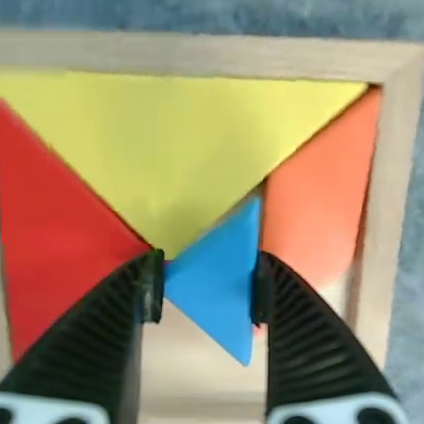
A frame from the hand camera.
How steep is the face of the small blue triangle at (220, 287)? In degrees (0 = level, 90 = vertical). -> 2 degrees.
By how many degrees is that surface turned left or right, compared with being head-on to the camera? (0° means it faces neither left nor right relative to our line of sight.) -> Left by 4 degrees.
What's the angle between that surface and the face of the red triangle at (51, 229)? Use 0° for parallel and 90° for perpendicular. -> 2 degrees.
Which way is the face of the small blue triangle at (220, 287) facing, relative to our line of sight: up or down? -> Down.
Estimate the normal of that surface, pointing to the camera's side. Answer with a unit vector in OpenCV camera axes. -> x=-0.09, y=0.35, z=-0.93
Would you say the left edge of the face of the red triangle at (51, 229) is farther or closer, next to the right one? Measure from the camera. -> Farther.
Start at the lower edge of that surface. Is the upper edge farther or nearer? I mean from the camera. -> Nearer.
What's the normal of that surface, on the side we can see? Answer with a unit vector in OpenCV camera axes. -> x=-0.11, y=0.32, z=-0.94
